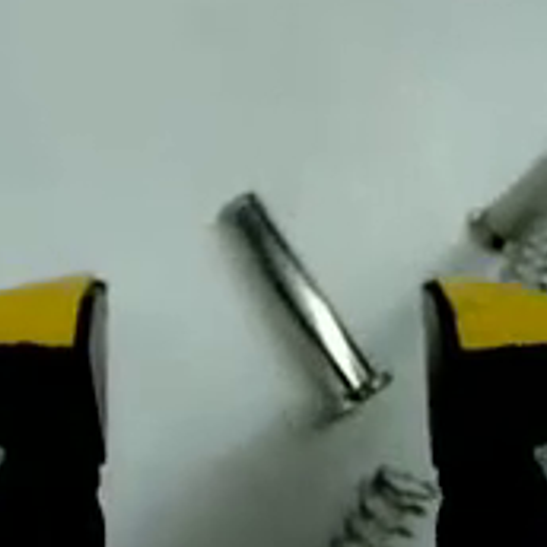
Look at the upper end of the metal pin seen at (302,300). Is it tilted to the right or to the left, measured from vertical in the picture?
left

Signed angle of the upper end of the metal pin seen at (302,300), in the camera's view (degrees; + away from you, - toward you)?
3

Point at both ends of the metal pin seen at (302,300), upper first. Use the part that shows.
(238,198) and (369,401)

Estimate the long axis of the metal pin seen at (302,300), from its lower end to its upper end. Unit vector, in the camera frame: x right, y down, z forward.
x=-0.51, y=-0.85, z=0.11

